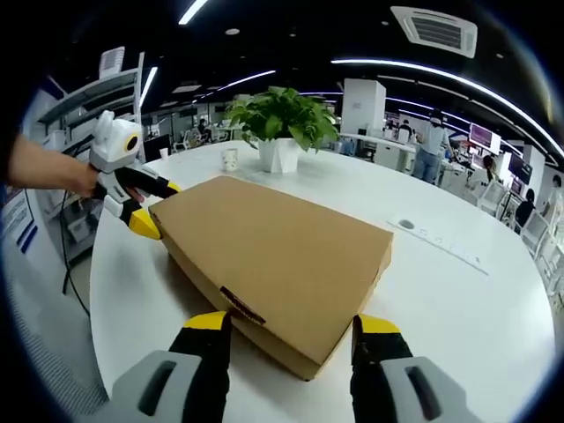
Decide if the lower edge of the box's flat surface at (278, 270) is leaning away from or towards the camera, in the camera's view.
Towards the camera.
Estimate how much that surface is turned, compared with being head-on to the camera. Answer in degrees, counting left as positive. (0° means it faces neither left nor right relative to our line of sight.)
2
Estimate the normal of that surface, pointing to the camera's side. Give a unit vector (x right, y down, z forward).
x=-0.01, y=-0.88, z=-0.48
